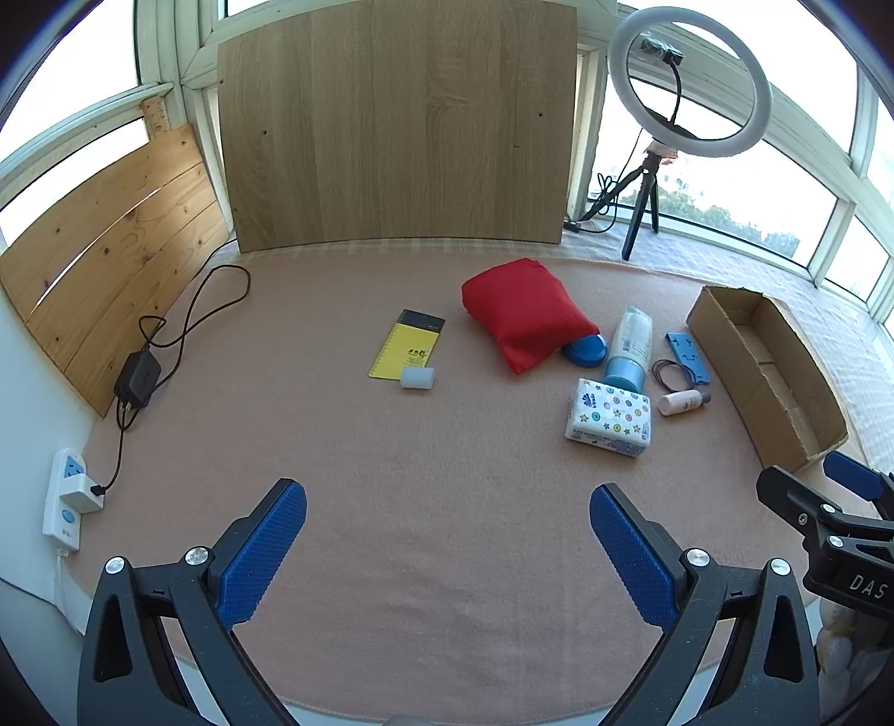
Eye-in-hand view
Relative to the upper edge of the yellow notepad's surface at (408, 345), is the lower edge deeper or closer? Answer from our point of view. closer
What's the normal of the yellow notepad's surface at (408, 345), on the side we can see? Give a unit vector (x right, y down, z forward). x=-0.01, y=-0.65, z=-0.76
